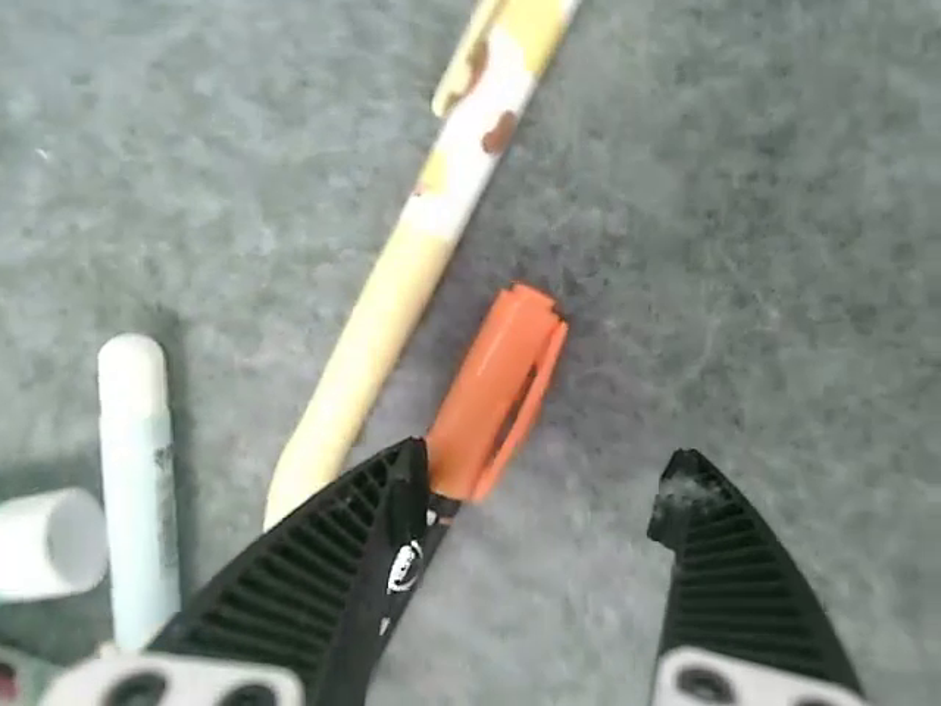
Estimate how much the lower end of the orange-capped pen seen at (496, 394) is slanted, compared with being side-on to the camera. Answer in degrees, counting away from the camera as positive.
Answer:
11
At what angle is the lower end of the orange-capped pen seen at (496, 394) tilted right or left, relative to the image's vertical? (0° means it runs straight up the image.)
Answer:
left by 26°
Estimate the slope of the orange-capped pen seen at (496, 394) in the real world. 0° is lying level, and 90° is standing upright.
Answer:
0°
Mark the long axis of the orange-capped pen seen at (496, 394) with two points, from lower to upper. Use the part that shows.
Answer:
(445, 497) and (546, 293)
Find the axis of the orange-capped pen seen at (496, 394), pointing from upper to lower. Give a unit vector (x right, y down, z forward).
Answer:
x=-0.43, y=0.89, z=0.14
